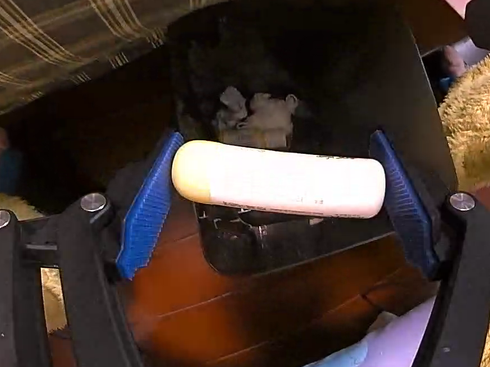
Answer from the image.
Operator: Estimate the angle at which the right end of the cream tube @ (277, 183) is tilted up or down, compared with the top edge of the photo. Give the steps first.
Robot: Ends: right (384, 191); left (172, 166)
Result: Down by 7 degrees.
